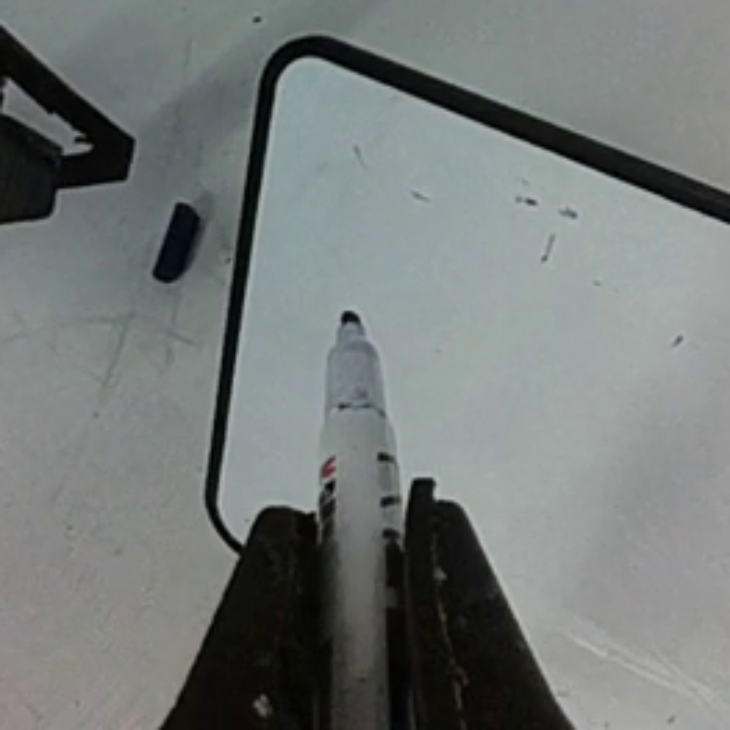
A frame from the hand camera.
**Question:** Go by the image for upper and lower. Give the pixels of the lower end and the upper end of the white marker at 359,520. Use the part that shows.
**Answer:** 361,728 and 357,312

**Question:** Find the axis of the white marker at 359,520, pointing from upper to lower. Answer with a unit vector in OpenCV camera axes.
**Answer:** [0.01, 0.49, -0.87]

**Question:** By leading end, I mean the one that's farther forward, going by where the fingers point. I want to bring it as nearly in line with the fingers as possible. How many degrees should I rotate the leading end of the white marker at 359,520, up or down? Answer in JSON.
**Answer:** {"turn": "up", "degrees": 15}

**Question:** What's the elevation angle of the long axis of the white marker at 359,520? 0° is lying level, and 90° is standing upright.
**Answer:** 33°.

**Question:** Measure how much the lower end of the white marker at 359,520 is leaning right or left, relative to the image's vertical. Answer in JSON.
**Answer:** {"direction": "none", "degrees": 0}

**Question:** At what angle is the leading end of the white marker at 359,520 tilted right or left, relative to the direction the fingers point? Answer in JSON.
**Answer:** {"direction": "none", "degrees": 0}

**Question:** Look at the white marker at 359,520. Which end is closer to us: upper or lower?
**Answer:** The lower end.

